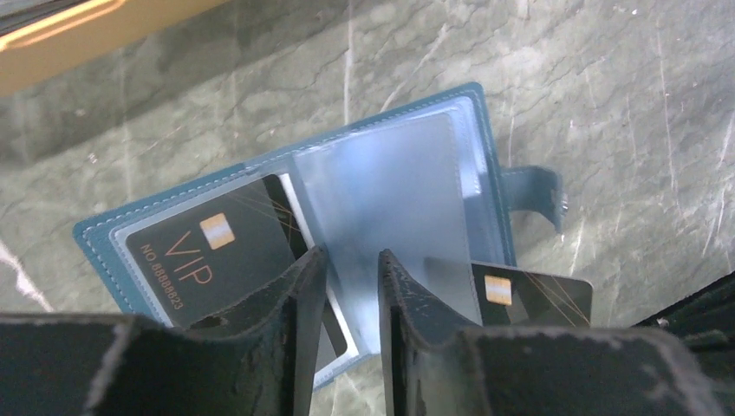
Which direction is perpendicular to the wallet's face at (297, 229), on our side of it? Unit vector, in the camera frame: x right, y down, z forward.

(0.22, 0.21, -0.95)

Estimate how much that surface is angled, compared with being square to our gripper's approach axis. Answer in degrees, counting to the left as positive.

-17

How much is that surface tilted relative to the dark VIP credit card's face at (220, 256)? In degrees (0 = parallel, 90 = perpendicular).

1 deg.

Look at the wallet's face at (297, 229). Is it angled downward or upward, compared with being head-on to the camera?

Down.

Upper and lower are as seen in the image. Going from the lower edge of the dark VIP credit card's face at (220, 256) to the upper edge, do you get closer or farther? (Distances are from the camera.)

Closer.

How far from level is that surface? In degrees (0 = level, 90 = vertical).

5 deg.

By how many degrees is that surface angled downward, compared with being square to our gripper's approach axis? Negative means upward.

-39

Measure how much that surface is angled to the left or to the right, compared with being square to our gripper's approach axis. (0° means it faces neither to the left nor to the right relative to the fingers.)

Right by 16 deg.

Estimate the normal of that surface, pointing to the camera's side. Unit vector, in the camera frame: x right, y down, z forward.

(0.21, 0.20, -0.96)

